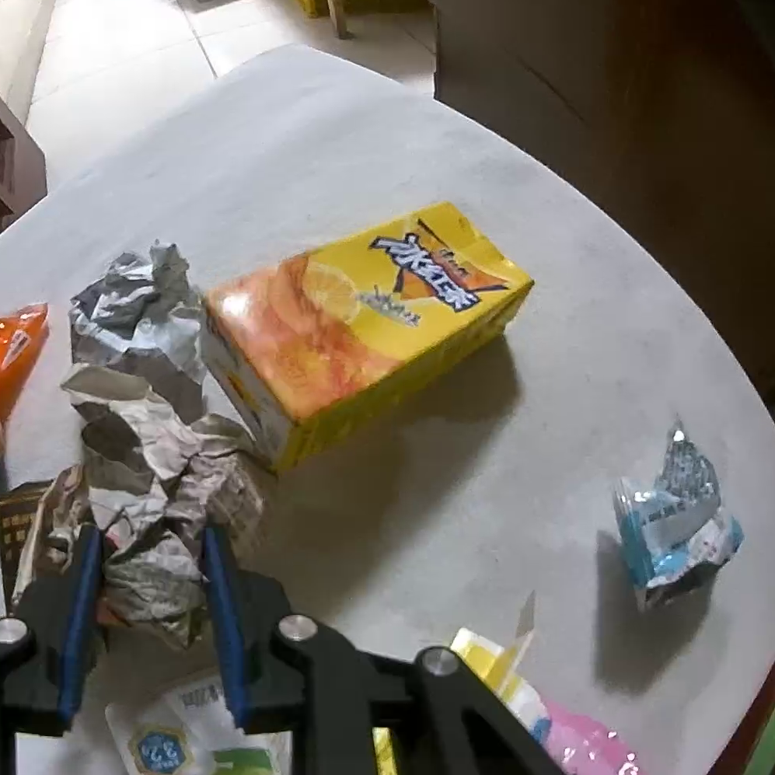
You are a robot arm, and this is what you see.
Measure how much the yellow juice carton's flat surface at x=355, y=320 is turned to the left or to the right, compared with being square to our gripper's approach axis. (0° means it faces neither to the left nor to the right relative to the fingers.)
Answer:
left by 6 deg
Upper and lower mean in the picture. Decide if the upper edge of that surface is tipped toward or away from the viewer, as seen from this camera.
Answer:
away
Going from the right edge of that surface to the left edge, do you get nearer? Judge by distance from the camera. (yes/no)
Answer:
yes
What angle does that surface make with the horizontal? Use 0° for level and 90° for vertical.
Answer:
17 deg
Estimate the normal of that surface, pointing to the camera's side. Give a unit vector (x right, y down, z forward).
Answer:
(0.33, -0.52, -0.79)
